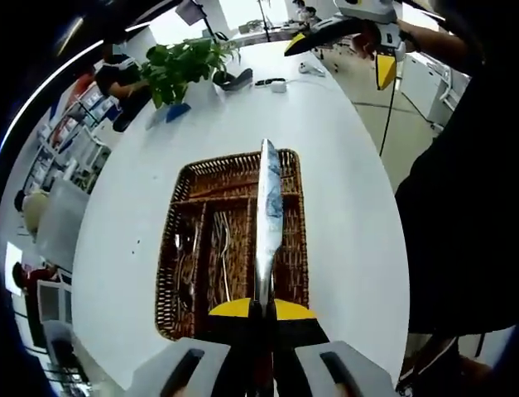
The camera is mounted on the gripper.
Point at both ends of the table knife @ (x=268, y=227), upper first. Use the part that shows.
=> (x=272, y=139) and (x=262, y=315)
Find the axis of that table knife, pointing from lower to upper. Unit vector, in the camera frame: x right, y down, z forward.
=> x=0.07, y=-0.91, z=0.40
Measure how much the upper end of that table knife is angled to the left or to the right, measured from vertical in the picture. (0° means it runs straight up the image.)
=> Right by 3 deg.
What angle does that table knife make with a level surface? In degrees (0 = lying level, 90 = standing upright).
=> 4 deg.
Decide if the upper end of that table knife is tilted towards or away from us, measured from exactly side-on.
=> Away.
